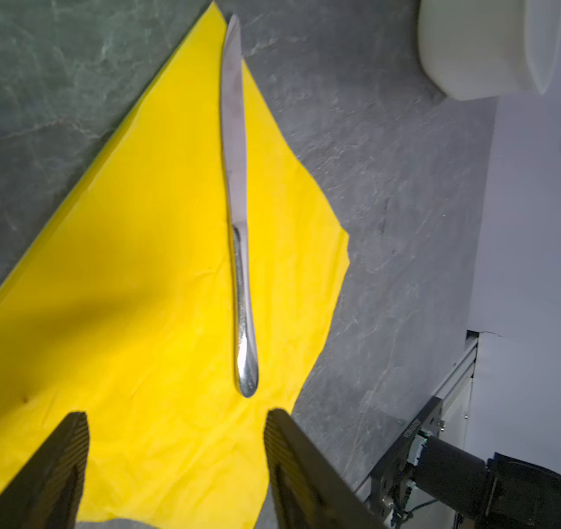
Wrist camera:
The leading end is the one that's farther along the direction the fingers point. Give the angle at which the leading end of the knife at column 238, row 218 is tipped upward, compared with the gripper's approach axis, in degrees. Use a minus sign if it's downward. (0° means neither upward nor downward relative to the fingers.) 75
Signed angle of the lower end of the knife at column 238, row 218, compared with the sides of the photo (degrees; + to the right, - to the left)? 3
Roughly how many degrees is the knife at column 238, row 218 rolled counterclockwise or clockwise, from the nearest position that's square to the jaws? CCW by 6°
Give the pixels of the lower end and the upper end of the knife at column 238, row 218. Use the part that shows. column 247, row 397 and column 228, row 16
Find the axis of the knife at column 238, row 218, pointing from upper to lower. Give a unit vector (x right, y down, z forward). x=0.02, y=0.97, z=0.24
